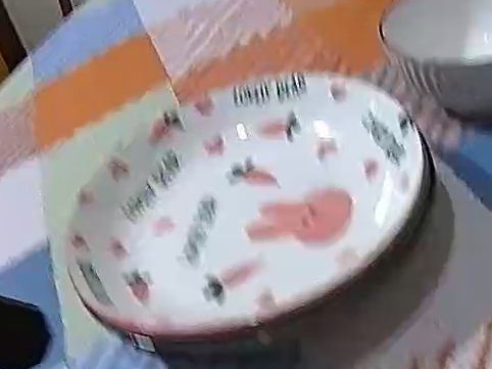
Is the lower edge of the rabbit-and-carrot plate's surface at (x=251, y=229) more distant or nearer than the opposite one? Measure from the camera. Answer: Nearer
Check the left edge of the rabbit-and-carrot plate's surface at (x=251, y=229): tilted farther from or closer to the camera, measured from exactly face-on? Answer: Farther
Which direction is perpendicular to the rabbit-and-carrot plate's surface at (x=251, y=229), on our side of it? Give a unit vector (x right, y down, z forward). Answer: (-0.29, -0.75, -0.59)
